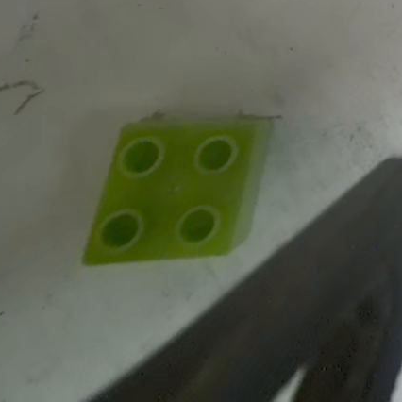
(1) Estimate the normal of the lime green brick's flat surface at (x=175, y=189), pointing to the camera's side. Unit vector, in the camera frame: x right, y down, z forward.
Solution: (-0.23, 0.10, -0.97)
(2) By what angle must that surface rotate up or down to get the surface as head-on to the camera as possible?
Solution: Turn it 5° up
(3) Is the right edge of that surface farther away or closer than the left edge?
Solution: Closer
